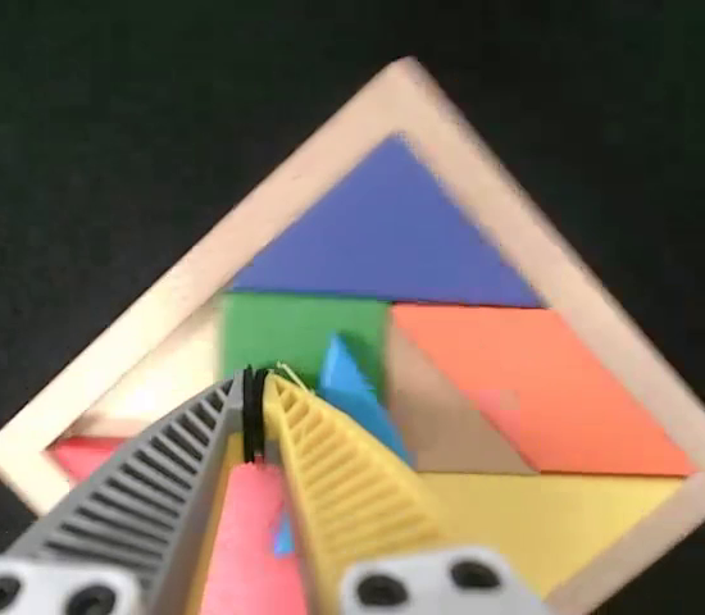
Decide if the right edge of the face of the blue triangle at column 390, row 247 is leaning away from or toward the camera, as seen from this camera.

away

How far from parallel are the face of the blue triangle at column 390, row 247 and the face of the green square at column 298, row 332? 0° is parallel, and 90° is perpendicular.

1°

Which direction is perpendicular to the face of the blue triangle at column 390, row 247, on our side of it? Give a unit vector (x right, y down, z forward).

x=0.08, y=0.09, z=-0.99

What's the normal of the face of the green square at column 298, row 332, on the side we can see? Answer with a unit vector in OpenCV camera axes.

x=0.06, y=0.10, z=-0.99

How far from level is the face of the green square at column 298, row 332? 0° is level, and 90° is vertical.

1°

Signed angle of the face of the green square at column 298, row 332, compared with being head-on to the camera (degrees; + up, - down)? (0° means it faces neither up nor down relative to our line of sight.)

-8

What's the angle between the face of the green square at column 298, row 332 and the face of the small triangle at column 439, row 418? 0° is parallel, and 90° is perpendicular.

1°

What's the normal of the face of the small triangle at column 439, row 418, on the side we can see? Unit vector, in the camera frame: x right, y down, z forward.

x=0.06, y=0.11, z=-0.99

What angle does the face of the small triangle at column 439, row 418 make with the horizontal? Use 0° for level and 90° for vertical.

1°

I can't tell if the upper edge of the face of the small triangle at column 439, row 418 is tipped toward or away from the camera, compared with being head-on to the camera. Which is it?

toward

